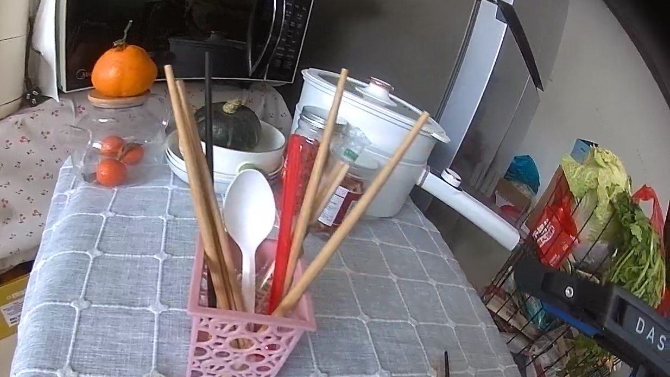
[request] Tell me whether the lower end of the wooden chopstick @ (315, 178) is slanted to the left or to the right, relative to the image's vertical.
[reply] Left.
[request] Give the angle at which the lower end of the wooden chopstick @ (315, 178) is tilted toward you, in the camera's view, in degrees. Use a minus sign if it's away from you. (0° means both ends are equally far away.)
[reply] -4
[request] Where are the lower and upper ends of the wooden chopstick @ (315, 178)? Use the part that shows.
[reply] (281, 290) and (344, 68)
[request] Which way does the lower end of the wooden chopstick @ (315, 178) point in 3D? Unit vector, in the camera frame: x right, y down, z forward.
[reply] [-0.31, 0.95, 0.08]
